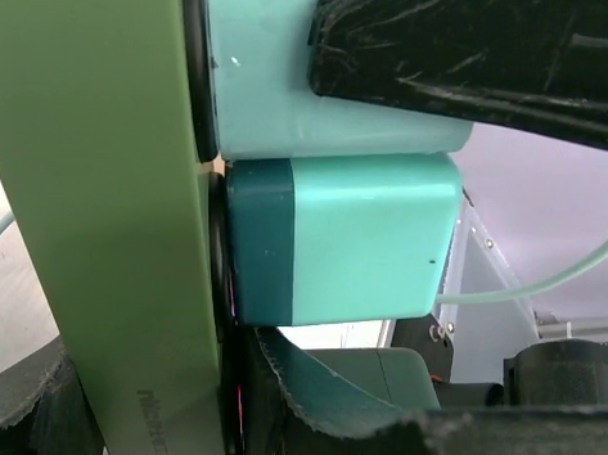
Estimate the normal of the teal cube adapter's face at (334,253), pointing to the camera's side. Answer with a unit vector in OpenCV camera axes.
x=0.12, y=0.61, z=-0.79
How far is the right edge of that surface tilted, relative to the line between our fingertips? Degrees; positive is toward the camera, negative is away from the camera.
3
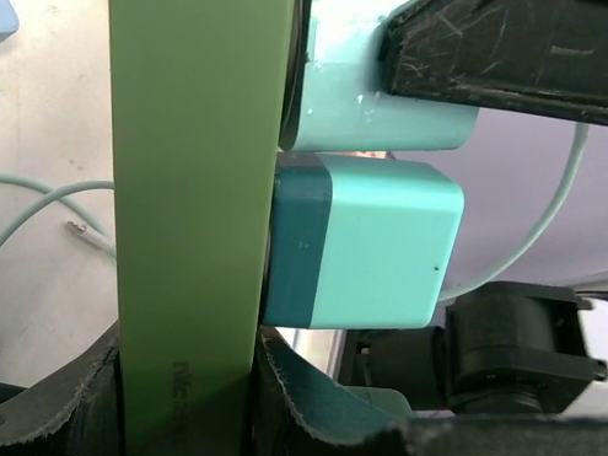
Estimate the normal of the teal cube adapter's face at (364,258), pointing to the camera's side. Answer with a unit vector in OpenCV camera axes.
x=0.20, y=0.35, z=-0.92
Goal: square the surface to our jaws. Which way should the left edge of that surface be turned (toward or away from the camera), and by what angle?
Turn it 2 degrees away from the camera.
